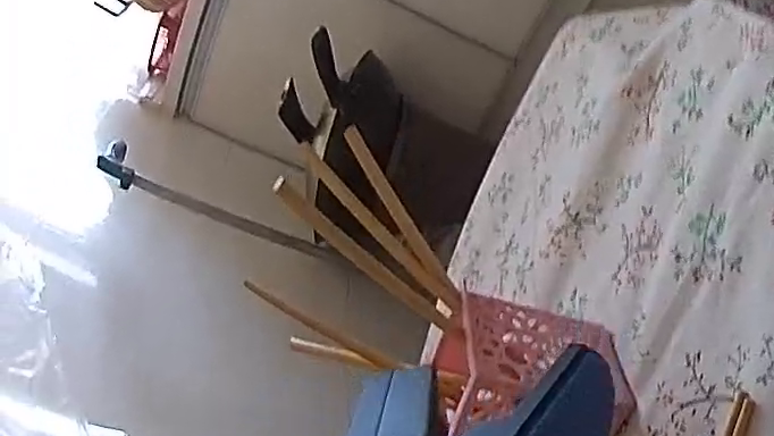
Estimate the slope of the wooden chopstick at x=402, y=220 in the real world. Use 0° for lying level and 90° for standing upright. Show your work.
Ends: lower x=463, y=309; upper x=347, y=128
Axis, upper to lower (right, down, forward): (0.57, 0.82, -0.04)
Up: (-0.94, -0.29, -0.17)
Result: 50°.
